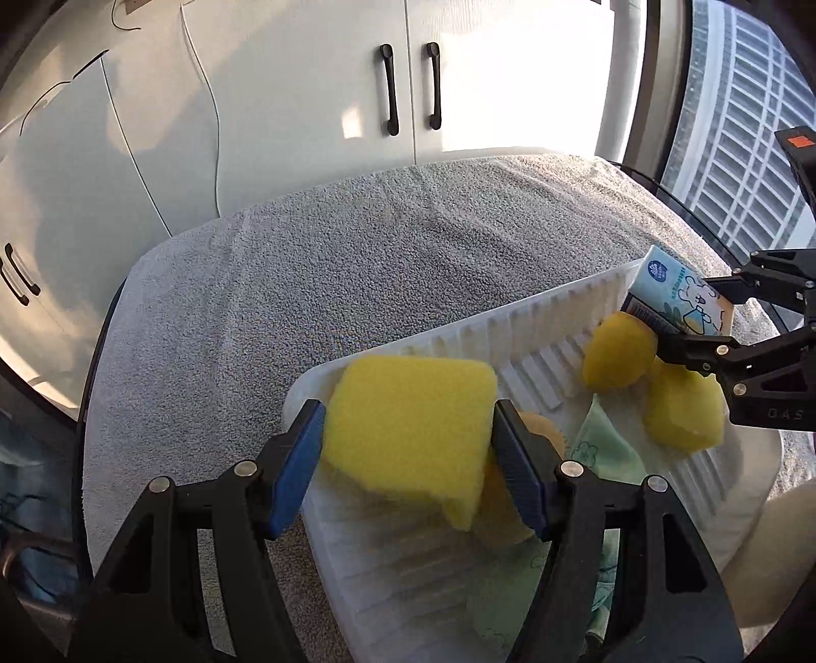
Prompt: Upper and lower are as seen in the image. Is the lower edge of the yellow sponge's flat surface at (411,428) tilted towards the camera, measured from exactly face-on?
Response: yes

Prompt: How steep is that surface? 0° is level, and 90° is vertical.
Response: 6 degrees

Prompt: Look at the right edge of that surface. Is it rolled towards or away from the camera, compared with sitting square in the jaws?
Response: towards the camera

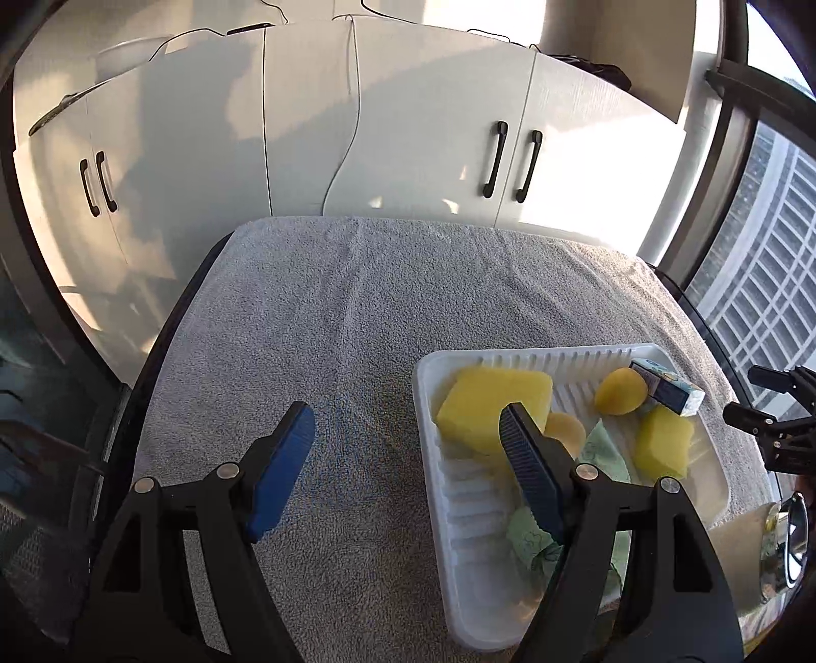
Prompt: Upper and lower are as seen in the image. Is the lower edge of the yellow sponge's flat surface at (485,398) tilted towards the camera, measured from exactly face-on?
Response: yes

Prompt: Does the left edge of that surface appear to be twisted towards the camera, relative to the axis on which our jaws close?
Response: no

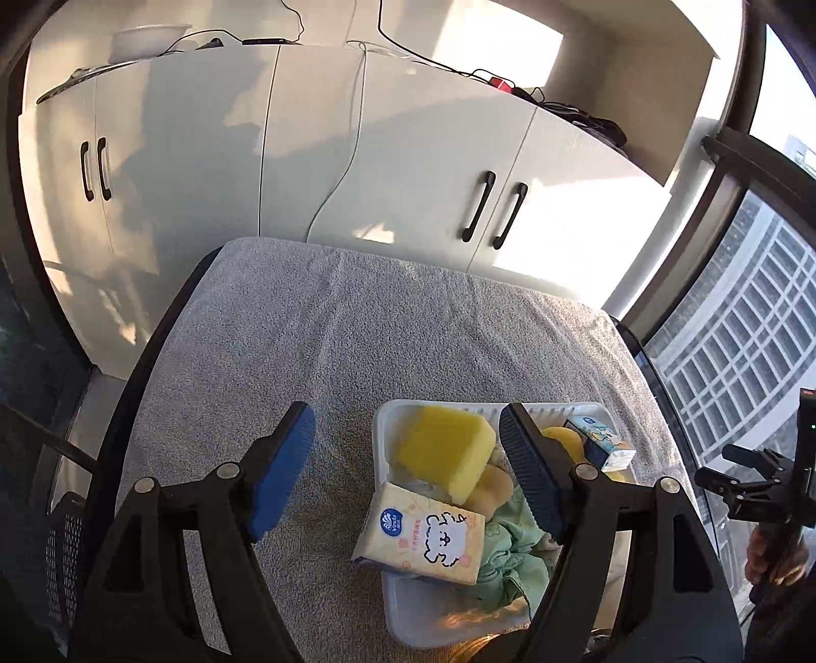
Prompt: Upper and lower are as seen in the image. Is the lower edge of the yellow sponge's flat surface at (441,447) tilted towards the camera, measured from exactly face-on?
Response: yes

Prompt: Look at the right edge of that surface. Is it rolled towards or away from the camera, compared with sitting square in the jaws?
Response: towards the camera

